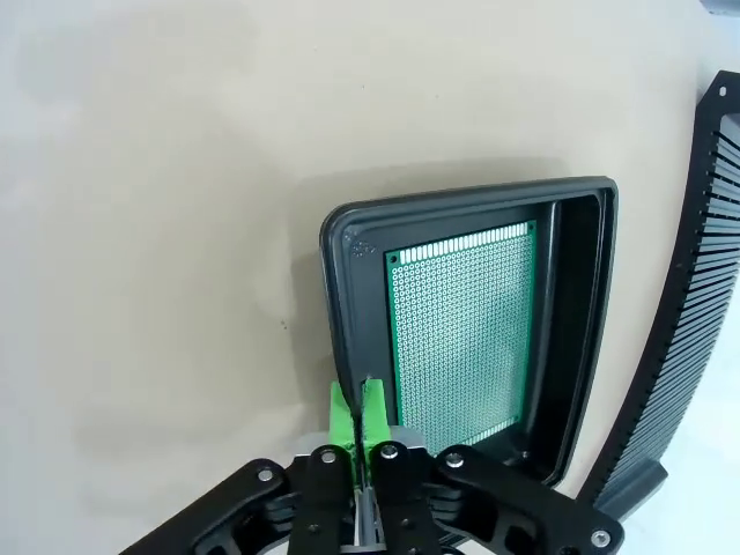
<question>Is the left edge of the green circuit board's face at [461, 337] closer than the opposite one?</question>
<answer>yes</answer>
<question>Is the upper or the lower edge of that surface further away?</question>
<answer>the lower edge</answer>
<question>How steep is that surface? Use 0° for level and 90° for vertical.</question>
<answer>3 degrees</answer>
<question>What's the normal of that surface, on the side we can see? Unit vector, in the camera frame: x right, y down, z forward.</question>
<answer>[0.42, 0.30, -0.86]</answer>
